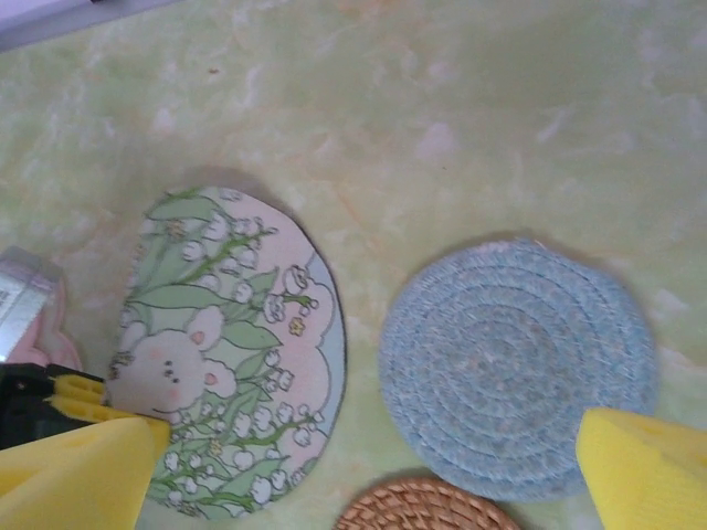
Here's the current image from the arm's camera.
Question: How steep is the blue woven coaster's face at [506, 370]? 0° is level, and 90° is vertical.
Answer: 0°

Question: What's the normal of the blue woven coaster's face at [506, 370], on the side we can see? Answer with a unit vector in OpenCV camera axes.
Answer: [-0.39, -0.12, -0.91]

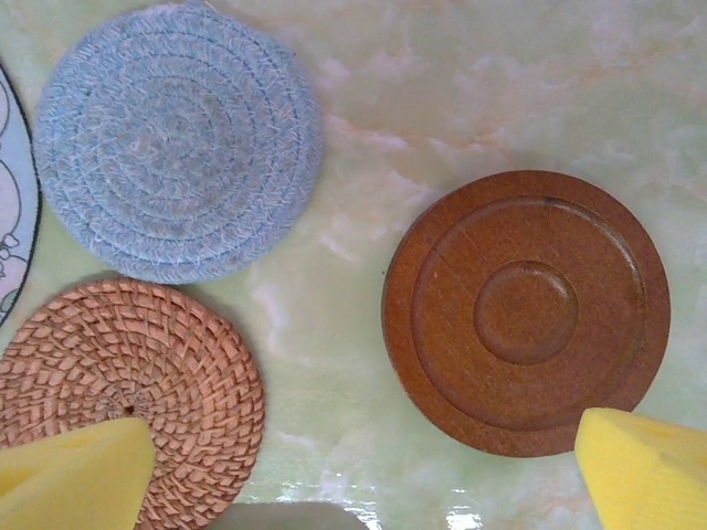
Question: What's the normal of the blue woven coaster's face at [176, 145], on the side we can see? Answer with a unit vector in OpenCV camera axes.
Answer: [0.01, 0.04, -1.00]

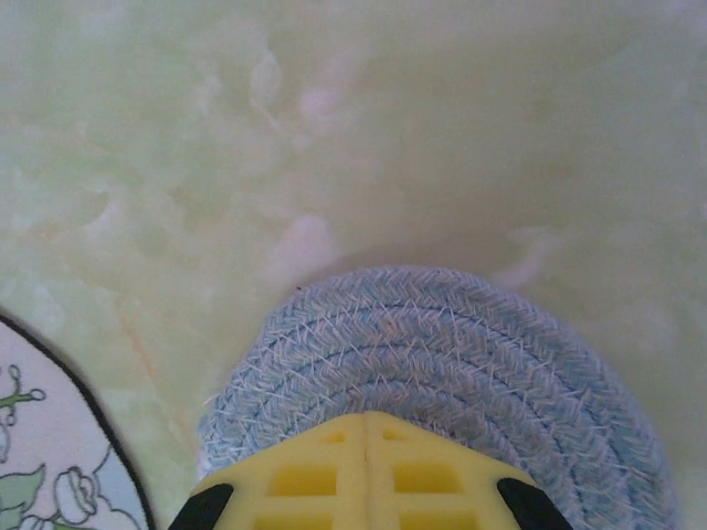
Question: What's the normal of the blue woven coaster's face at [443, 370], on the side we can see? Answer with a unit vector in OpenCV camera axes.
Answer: [-0.23, -0.02, -0.97]

